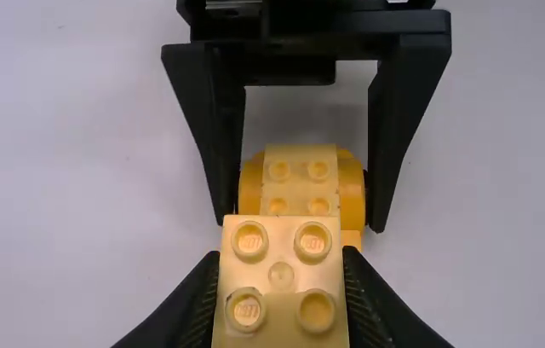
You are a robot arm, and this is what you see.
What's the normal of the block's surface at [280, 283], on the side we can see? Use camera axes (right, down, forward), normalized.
[-0.09, -0.42, -0.90]
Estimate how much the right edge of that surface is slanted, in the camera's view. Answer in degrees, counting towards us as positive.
4
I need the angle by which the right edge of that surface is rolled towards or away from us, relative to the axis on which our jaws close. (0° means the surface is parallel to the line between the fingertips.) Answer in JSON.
{"direction": "towards", "degrees": 3}
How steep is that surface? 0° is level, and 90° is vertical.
3 degrees
